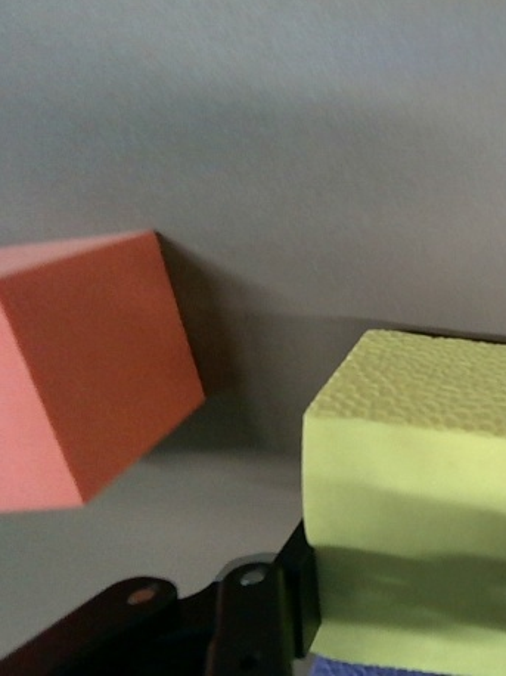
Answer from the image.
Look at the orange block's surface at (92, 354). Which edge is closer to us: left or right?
left

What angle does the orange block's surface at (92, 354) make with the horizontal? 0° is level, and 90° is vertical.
89°

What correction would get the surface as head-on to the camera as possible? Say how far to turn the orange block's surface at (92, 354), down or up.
turn it down by 8°

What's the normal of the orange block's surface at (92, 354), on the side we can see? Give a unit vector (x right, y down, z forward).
(0.88, -0.10, -0.47)

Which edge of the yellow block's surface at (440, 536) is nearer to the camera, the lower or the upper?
upper

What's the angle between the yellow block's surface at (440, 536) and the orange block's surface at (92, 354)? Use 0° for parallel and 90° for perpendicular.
87°

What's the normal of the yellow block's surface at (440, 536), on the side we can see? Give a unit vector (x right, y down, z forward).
(-0.36, 0.33, -0.87)

